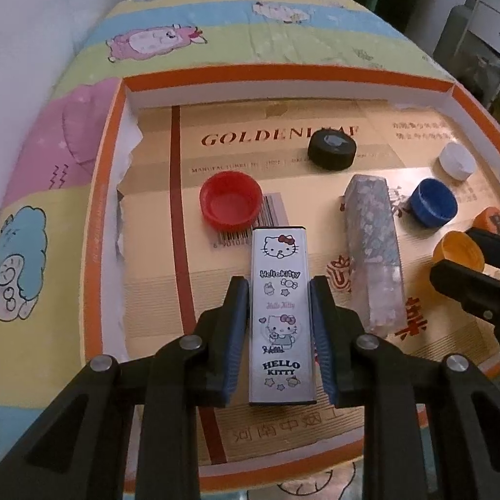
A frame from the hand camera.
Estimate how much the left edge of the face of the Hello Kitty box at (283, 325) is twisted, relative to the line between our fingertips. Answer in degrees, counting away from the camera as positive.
-5

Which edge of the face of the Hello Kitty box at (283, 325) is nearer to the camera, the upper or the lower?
lower

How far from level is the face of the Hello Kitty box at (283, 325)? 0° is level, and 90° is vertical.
4°

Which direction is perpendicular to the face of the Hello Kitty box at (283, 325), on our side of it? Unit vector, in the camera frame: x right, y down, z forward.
(0.01, -0.41, -0.91)

